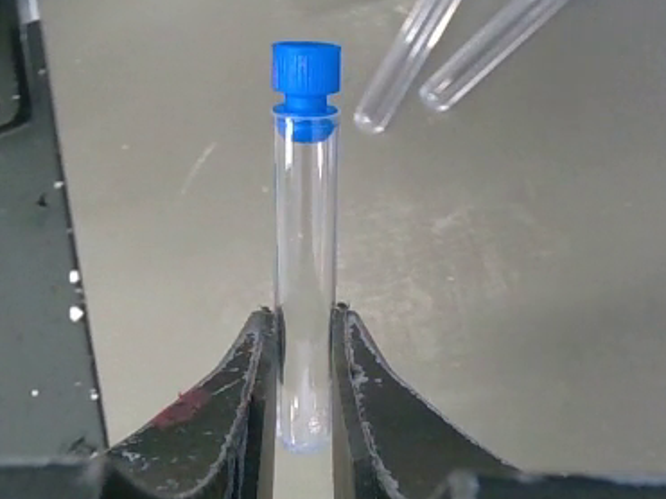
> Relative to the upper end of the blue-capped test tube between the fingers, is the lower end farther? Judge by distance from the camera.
Yes
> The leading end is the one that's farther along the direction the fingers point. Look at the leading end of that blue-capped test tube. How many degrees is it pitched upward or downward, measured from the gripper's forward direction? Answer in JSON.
{"direction": "up", "degrees": 64}
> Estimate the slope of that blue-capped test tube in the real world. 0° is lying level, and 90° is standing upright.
26 degrees
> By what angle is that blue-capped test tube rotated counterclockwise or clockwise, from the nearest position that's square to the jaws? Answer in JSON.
{"direction": "none", "degrees": 0}
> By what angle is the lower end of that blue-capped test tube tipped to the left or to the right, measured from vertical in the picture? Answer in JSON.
{"direction": "none", "degrees": 0}
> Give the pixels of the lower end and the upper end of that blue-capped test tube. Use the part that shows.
<307, 451> and <304, 43>
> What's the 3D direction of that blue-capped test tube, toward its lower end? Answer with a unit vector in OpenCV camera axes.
x=-0.01, y=0.90, z=0.43
